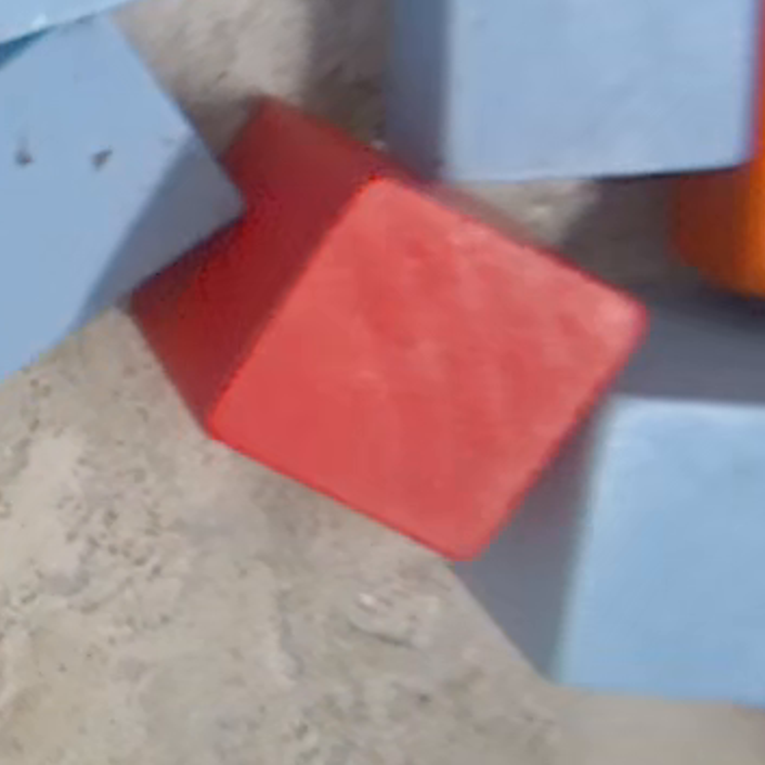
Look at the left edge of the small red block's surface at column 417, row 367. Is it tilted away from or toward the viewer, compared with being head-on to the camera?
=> toward the viewer
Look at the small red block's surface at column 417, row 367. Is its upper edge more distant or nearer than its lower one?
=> nearer
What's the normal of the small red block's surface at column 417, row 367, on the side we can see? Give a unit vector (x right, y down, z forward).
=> (0.37, 0.41, -0.83)
